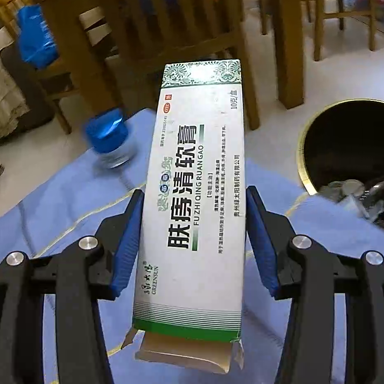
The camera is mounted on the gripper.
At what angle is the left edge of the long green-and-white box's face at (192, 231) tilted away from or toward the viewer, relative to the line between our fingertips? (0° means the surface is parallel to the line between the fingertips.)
Away by 10°
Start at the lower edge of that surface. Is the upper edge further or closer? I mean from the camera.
Further
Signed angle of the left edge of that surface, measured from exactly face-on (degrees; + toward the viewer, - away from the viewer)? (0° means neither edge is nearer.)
-9
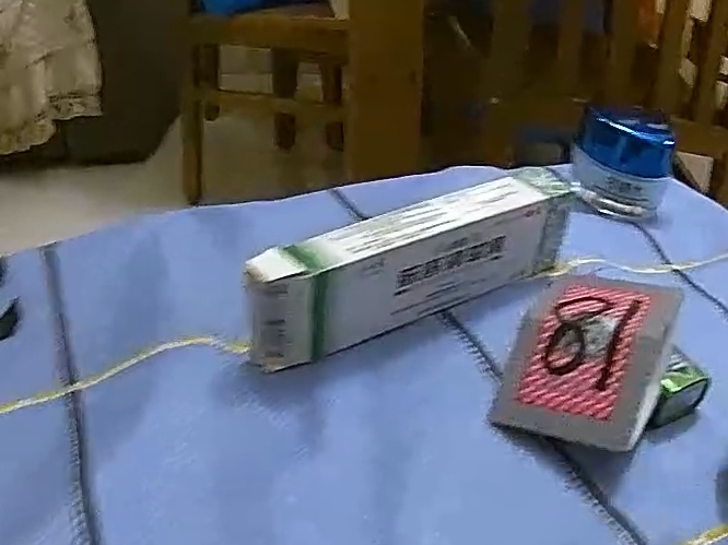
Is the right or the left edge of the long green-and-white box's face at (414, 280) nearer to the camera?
Left
